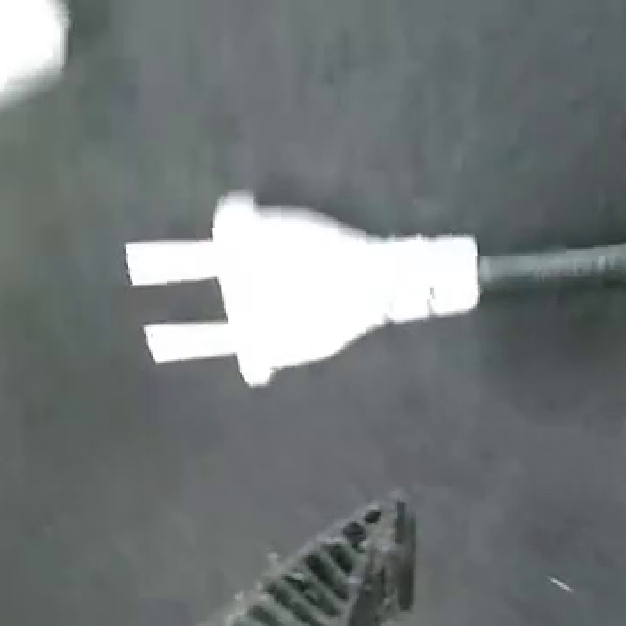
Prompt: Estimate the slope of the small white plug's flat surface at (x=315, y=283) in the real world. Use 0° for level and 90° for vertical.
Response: 1 deg.

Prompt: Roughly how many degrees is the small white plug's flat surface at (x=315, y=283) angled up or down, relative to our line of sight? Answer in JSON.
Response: {"direction": "down", "degrees": 22}

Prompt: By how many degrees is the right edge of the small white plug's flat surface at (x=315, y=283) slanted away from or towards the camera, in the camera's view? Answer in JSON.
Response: {"direction": "towards", "degrees": 13}

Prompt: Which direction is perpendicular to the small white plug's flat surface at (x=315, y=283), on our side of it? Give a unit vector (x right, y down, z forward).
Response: [-0.21, 0.40, -0.89]

